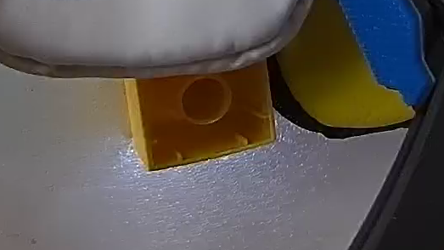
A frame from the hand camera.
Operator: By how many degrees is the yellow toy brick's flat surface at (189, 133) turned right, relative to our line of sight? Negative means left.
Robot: 18
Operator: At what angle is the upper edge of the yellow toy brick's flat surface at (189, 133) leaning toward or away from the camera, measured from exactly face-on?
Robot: 18° toward
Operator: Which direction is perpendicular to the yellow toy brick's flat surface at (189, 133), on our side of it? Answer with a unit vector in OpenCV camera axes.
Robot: (0.35, 0.27, -0.90)
